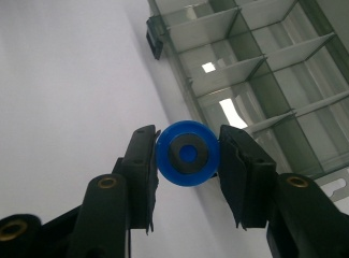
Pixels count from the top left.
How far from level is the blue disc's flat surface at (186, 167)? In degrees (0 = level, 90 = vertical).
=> 18°
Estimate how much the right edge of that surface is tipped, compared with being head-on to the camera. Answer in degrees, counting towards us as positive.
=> -3
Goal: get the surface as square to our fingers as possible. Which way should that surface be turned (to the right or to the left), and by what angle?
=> turn it 3° right
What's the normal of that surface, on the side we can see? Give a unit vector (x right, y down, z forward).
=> [-0.01, 0.07, -1.00]
